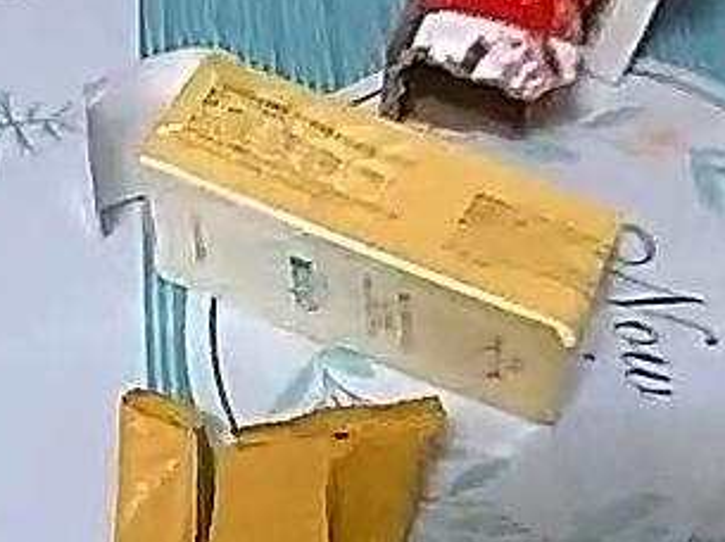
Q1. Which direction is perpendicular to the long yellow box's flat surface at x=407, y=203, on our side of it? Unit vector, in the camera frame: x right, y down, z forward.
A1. [0.04, -0.61, -0.79]

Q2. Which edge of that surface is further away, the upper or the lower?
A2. the upper edge

